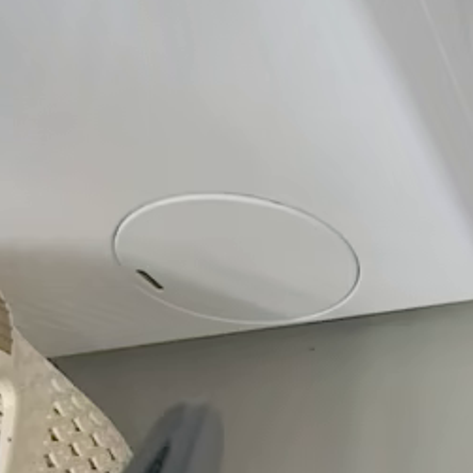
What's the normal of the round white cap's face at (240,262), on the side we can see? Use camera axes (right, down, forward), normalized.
[-0.12, 0.84, -0.52]
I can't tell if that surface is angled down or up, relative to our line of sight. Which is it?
down
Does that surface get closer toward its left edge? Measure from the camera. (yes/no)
no
